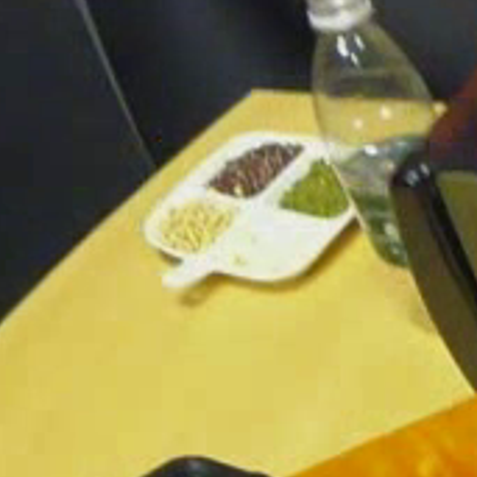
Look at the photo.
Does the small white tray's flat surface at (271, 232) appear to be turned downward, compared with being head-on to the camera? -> No
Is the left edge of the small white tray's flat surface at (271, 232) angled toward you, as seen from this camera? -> No
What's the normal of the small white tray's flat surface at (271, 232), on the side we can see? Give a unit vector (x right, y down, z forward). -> (-0.39, -0.69, -0.62)
